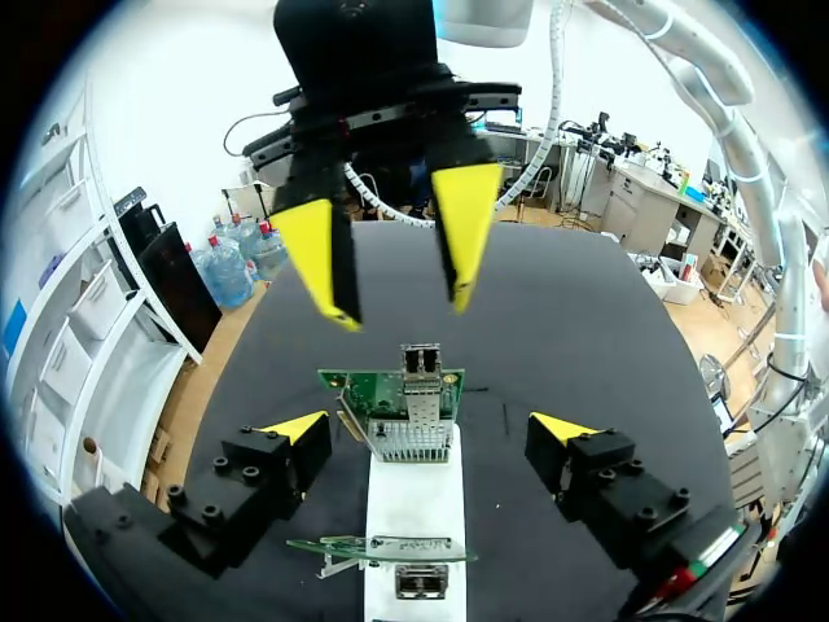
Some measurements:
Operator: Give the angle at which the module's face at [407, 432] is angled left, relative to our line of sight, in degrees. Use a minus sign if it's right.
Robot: 5
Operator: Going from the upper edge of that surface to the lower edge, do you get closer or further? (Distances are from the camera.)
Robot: further
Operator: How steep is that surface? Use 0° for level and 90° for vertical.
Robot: 88 deg
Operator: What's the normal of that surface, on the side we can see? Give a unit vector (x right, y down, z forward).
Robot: x=-0.03, y=0.68, z=-0.73
